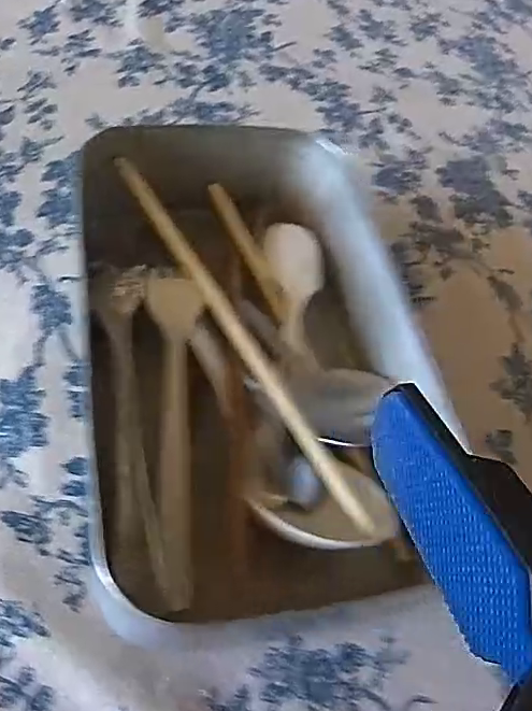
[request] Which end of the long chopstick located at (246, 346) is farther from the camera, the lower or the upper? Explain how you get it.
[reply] Ends: upper (119, 157); lower (369, 536)
Axis, lower to upper (right, down, forward): x=-0.53, y=-0.78, z=0.32
Result: upper
